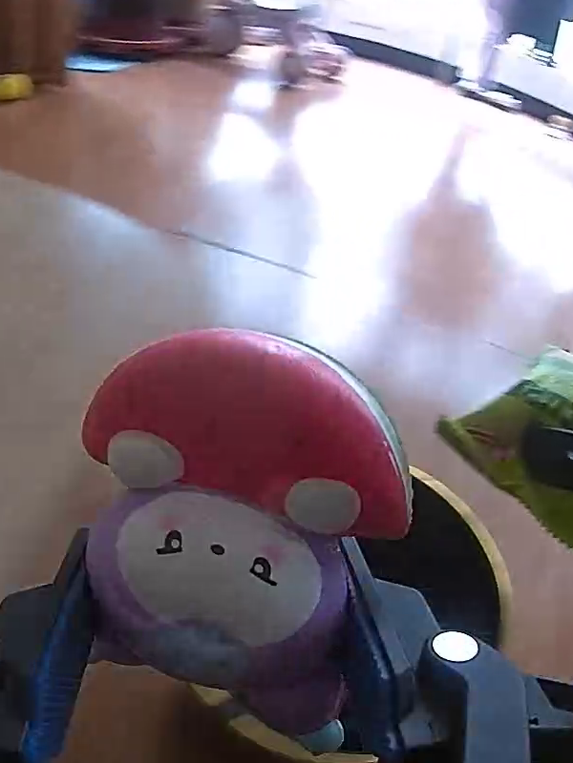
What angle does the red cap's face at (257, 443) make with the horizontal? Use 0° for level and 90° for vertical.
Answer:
62 deg
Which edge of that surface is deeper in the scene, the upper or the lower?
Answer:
The lower edge
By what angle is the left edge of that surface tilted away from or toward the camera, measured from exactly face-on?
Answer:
Away from the camera by 6 deg
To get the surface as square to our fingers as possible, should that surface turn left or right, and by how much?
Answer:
Turn it right by 11 deg
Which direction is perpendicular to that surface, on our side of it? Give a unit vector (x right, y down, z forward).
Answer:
(-0.05, 0.23, -0.97)
